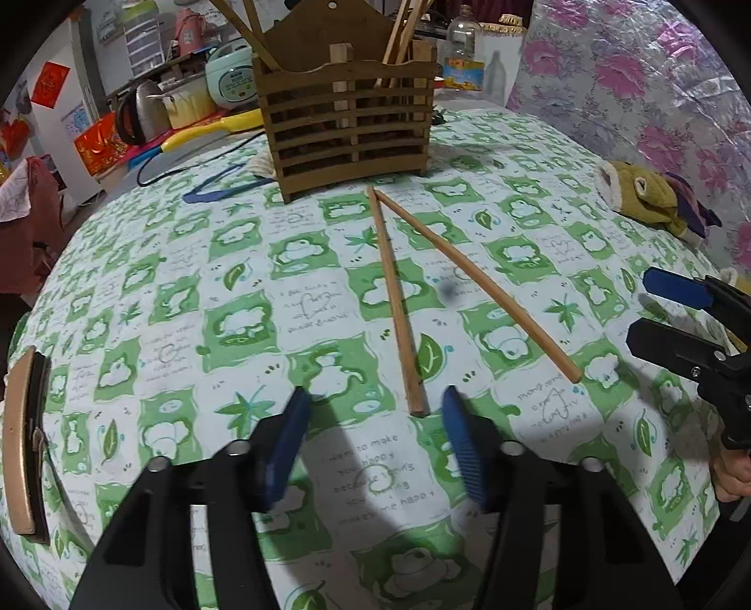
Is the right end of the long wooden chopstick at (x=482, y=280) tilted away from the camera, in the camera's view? Nope
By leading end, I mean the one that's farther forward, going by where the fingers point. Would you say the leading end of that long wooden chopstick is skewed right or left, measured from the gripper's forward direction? Left
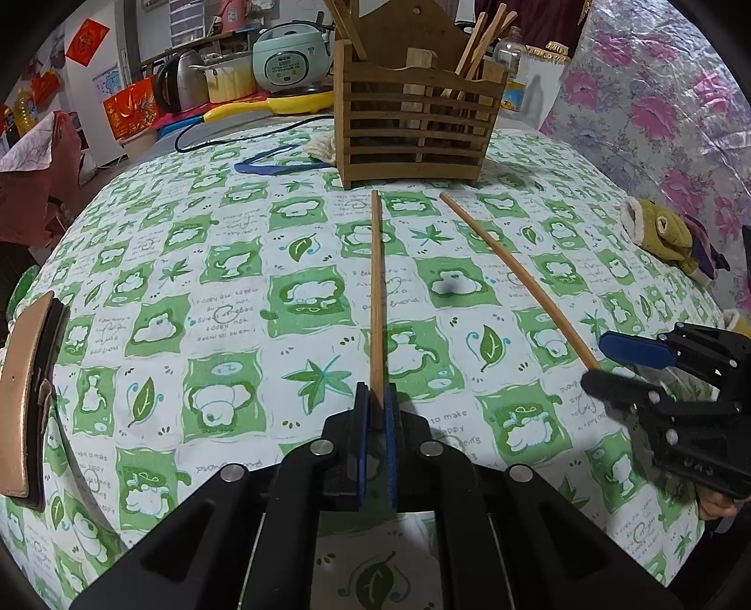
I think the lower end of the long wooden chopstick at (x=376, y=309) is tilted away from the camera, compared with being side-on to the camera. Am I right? Nope
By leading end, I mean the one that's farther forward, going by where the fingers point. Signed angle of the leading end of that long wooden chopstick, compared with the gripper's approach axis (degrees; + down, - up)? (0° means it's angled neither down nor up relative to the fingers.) -39
